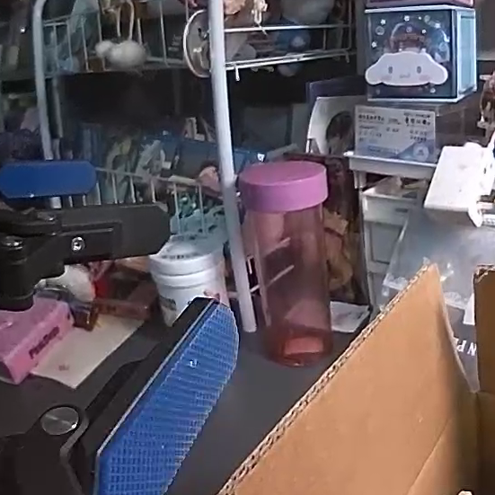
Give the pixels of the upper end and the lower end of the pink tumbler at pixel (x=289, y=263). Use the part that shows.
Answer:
(x=280, y=161) and (x=302, y=364)
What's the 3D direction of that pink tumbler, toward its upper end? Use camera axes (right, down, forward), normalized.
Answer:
(-0.11, -0.90, -0.43)
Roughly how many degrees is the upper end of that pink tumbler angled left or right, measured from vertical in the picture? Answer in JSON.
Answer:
{"direction": "left", "degrees": 6}
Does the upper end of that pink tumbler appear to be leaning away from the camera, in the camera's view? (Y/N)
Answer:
N
